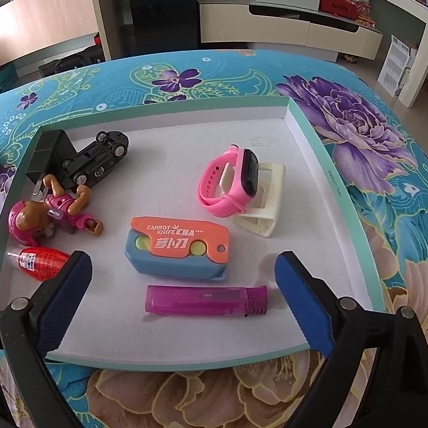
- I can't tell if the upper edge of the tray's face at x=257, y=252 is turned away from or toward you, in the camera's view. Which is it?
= Away
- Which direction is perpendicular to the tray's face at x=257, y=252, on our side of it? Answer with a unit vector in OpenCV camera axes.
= [0.04, -0.49, -0.87]
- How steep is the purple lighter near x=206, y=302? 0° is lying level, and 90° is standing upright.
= 2°
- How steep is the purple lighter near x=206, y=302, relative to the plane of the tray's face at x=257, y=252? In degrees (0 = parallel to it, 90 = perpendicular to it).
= 1°
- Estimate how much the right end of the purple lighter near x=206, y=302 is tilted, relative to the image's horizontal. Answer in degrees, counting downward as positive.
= 1
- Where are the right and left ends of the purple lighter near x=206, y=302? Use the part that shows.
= x=267, y=301 and x=145, y=298
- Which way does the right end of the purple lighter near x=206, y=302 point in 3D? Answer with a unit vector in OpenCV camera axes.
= [1.00, 0.01, 0.01]
